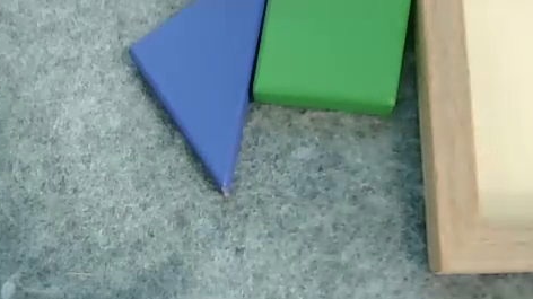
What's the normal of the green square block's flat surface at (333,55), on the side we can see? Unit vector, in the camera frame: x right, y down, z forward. (-0.04, -0.29, -0.96)
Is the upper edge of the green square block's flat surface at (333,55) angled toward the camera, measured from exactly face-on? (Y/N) N
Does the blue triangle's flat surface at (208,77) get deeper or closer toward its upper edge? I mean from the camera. Deeper
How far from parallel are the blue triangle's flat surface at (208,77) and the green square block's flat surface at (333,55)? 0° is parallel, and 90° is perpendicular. 2 deg
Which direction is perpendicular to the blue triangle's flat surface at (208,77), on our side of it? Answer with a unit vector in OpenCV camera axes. (-0.04, -0.33, -0.94)
